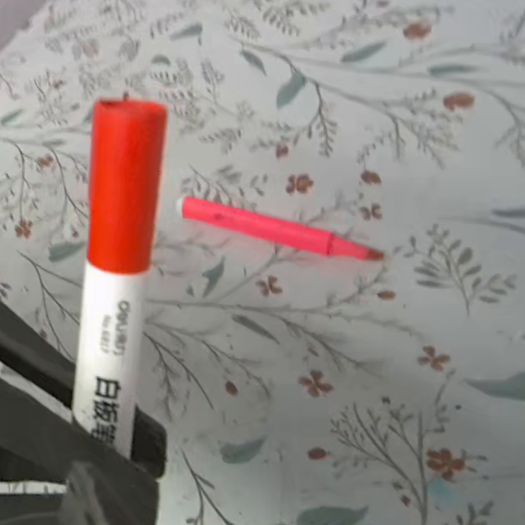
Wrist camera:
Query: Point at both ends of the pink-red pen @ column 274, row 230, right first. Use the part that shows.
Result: column 382, row 257 and column 181, row 206
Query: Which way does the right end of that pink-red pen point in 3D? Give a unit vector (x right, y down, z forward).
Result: (0.92, 0.27, -0.30)
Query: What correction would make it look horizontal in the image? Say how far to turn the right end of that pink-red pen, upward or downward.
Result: Turn it 14° up
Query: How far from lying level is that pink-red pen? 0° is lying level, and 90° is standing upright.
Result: 1°
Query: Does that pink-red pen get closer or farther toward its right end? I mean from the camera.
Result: Closer
